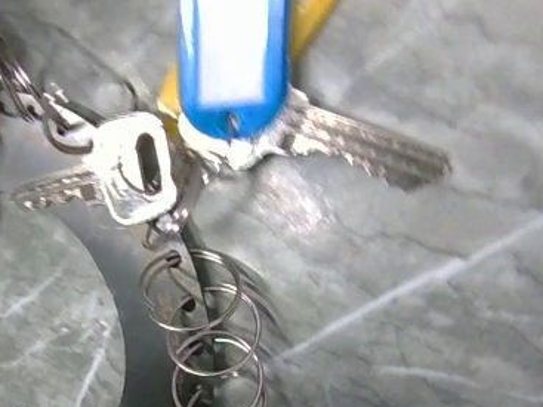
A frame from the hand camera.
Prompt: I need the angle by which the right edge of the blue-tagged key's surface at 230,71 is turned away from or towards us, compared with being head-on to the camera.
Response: 20° towards us

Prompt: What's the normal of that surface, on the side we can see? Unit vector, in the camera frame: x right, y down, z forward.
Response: (-0.28, 0.13, -0.95)

